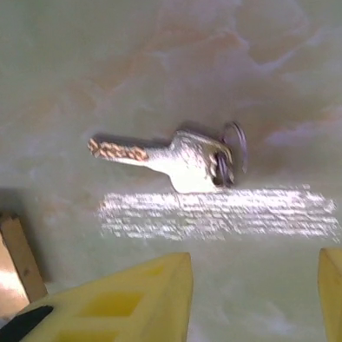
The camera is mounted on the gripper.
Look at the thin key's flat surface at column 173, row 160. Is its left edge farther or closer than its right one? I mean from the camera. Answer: farther
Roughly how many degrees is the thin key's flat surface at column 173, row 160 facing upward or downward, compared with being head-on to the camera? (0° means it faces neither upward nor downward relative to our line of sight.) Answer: down by 23°
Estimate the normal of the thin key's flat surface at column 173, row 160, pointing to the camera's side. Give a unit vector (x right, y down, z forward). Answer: (-0.33, 0.39, -0.86)
